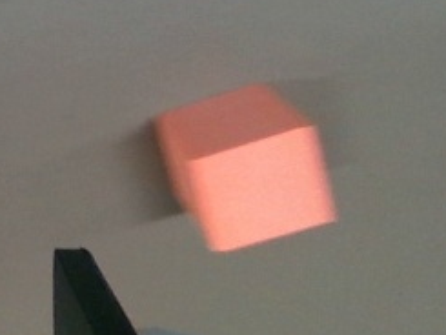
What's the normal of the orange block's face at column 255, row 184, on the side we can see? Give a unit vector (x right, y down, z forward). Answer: x=0.34, y=0.42, z=-0.84
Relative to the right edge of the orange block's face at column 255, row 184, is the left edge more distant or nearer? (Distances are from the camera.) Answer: nearer
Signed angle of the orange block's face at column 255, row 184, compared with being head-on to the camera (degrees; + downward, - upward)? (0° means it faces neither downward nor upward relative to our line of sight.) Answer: 28
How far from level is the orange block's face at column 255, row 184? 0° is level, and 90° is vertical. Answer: 5°
